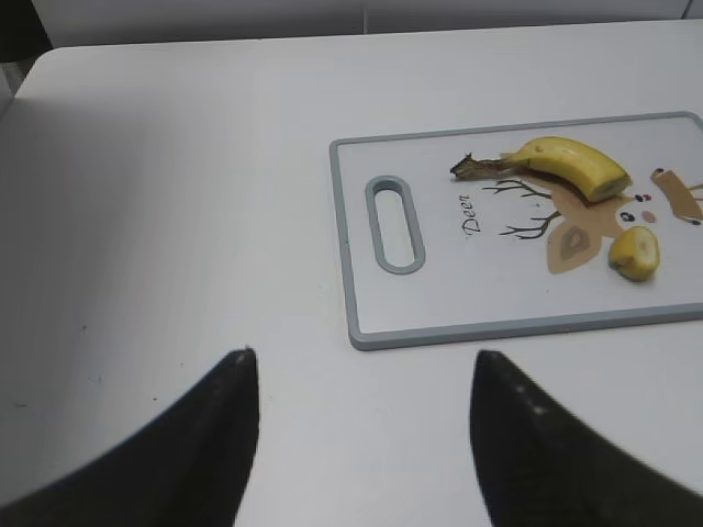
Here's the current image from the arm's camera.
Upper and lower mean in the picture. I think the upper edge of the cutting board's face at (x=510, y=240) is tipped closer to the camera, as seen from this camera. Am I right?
No.
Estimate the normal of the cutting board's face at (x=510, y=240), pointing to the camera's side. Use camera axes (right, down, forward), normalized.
[-0.02, -0.62, -0.79]
